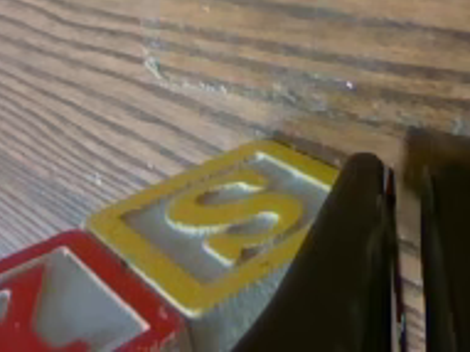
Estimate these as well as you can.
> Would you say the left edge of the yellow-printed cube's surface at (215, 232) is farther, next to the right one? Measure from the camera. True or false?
true
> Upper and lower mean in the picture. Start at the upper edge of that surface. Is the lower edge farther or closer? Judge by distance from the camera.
closer
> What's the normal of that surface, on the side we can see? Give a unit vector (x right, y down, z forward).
[-0.13, -0.90, -0.42]
